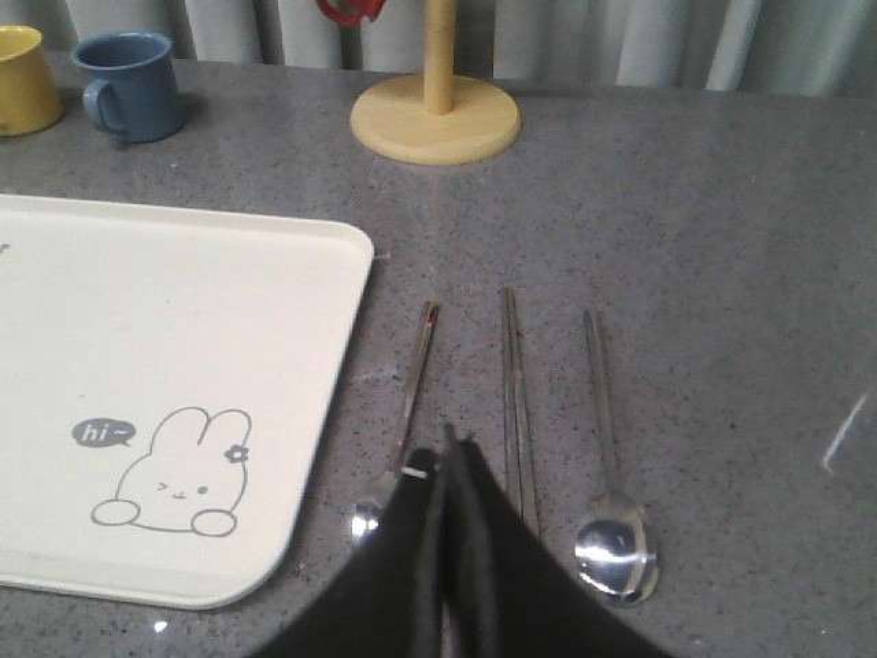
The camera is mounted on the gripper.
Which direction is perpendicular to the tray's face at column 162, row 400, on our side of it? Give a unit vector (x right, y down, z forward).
x=0.01, y=-0.71, z=-0.70
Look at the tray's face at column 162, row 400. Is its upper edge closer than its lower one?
No
